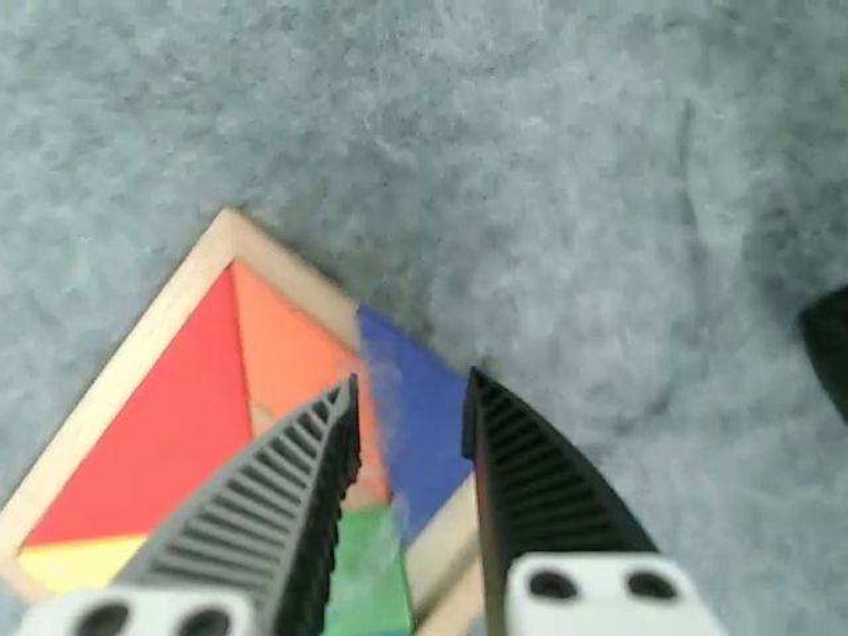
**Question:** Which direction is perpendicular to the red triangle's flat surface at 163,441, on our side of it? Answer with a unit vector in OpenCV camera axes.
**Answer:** [-0.04, 0.06, -1.00]

